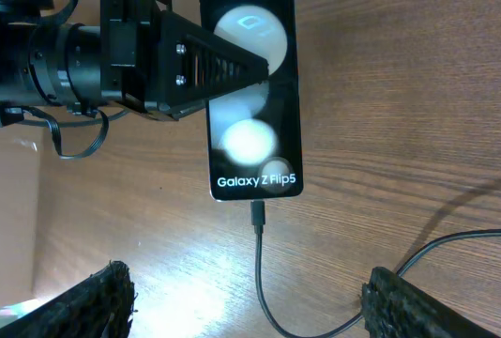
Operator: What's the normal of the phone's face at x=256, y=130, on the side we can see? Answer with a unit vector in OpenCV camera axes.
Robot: x=0.02, y=0.05, z=-1.00
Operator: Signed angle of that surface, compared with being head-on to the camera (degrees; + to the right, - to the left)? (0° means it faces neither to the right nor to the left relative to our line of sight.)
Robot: 2
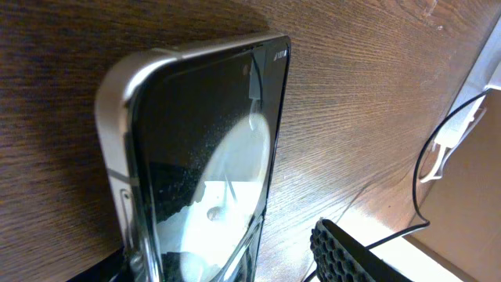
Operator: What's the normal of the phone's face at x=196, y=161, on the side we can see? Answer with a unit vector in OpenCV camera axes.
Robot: x=0.80, y=0.31, z=-0.51
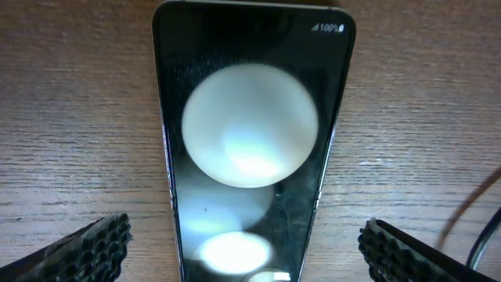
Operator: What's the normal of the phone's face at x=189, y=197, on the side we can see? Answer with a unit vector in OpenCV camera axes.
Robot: x=0.06, y=0.48, z=-0.87
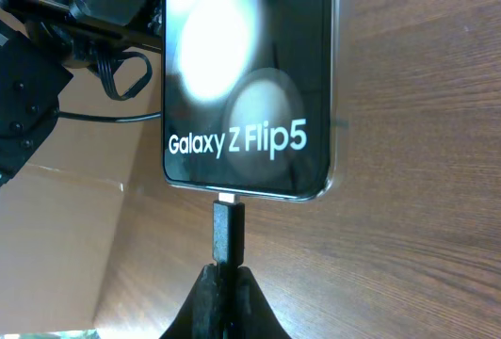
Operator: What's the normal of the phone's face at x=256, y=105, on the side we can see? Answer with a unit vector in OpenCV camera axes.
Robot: x=-0.61, y=0.00, z=-0.79
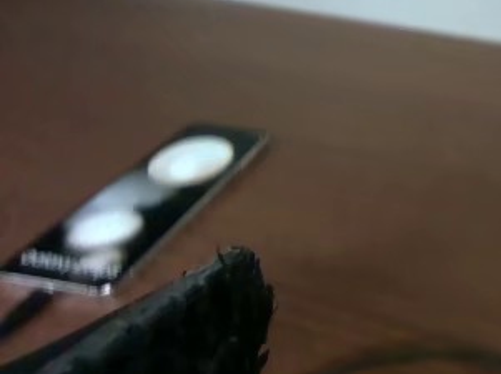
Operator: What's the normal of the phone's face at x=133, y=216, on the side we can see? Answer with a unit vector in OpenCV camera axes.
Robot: x=-0.17, y=-0.79, z=-0.59
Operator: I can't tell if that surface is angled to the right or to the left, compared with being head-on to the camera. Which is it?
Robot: Left
